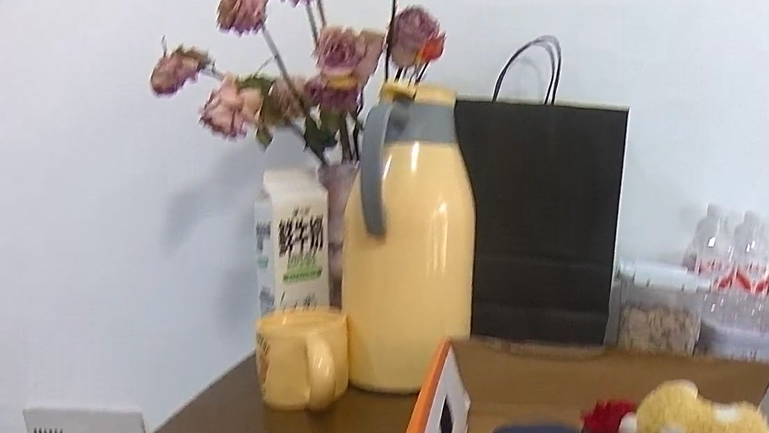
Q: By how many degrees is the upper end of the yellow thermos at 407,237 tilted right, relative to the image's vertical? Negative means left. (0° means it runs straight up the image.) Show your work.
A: Ends: upper 423,83; lower 400,393
Result: 4
